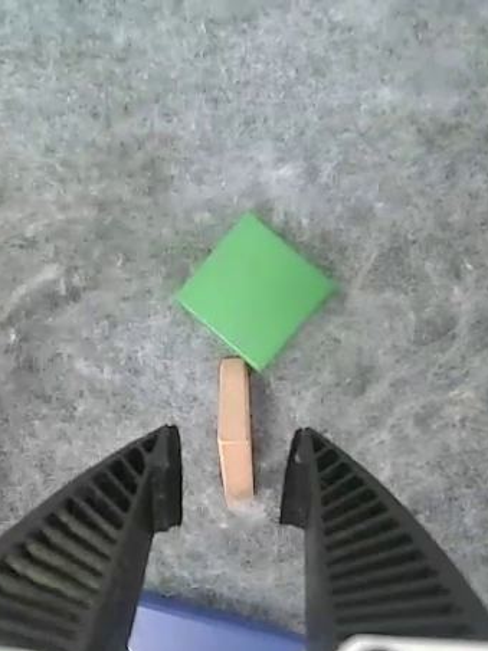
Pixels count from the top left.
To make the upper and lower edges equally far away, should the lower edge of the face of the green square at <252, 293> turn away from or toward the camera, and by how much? turn it 6° away from the camera
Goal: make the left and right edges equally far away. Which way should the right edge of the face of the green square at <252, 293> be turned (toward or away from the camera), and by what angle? turn it 2° away from the camera
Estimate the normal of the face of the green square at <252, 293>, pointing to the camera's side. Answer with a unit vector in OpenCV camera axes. x=-0.05, y=-0.06, z=-1.00
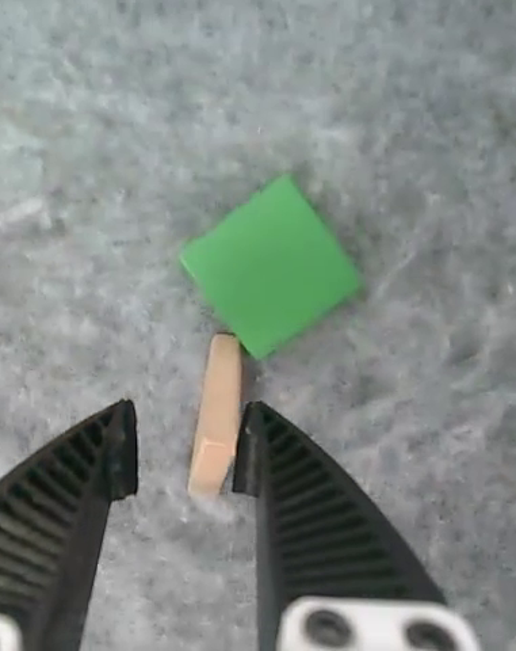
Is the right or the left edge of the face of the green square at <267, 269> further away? the right edge
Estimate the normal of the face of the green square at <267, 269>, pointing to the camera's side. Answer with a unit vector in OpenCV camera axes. x=0.13, y=0.11, z=-0.99
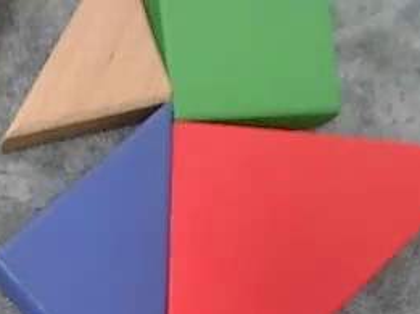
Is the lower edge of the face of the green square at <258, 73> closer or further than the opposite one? closer
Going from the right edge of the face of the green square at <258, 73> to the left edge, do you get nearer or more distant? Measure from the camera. nearer
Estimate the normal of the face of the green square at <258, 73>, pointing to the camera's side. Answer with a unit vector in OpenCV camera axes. x=0.38, y=-0.32, z=-0.87
